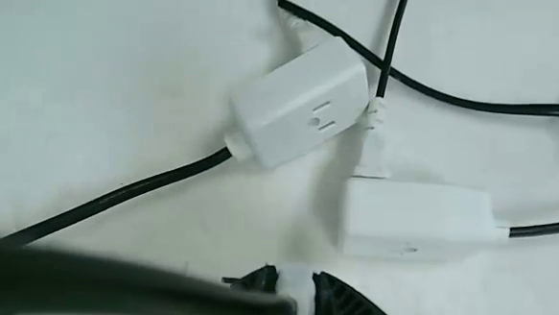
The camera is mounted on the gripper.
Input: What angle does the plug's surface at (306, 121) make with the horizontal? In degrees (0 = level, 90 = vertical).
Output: 73 degrees
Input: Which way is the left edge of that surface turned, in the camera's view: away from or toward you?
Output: toward me
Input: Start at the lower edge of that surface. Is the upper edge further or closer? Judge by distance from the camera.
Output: closer
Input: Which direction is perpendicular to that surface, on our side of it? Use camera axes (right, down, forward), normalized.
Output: x=0.39, y=0.67, z=-0.63
